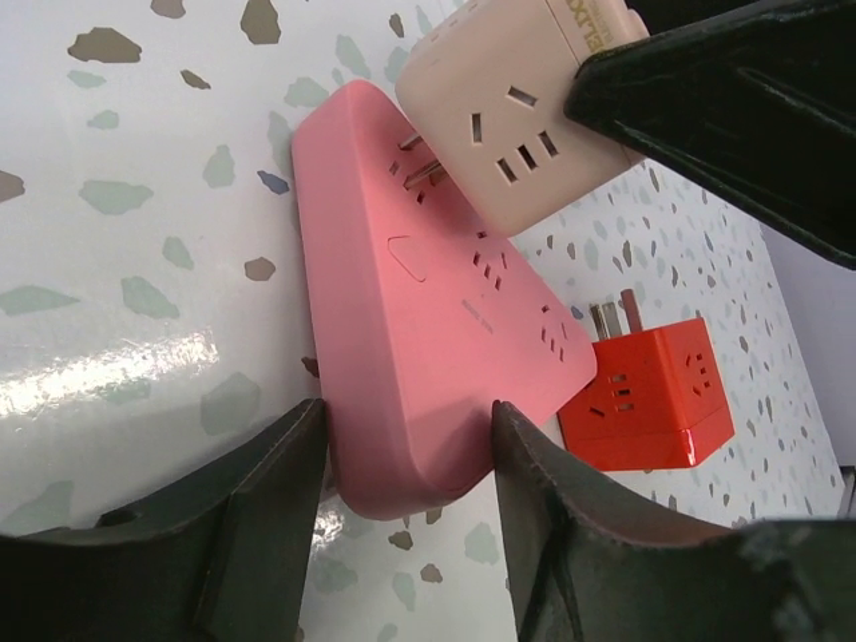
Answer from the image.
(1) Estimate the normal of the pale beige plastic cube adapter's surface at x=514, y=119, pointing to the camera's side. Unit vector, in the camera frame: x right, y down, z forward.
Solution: x=-0.16, y=0.57, z=-0.81
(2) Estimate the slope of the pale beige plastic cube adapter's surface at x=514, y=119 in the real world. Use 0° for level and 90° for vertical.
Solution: 70°
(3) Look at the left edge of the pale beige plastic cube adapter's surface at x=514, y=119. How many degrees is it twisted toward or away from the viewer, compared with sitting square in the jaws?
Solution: 9° away
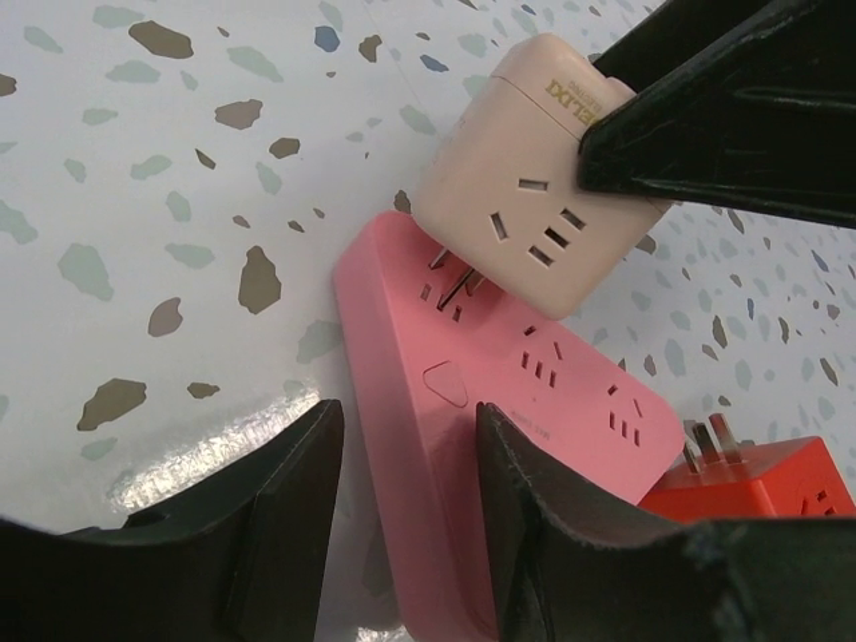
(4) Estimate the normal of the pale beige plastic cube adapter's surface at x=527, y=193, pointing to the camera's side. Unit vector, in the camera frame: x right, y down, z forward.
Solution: x=-0.10, y=0.43, z=-0.90
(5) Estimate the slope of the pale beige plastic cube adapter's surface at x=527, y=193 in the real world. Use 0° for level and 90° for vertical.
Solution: 57°
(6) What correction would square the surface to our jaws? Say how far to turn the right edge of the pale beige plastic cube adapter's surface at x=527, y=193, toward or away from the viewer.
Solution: Turn it 6° away from the viewer
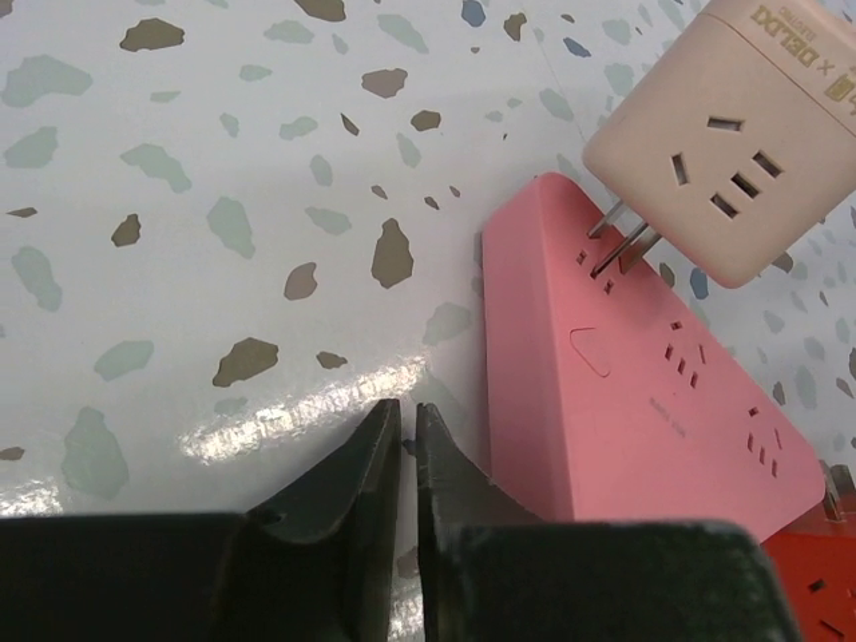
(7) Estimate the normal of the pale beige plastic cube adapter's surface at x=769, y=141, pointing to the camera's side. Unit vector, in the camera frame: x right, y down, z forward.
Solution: x=-0.27, y=0.31, z=-0.91
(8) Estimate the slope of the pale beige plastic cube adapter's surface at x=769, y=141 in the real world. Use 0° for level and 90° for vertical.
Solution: 54°
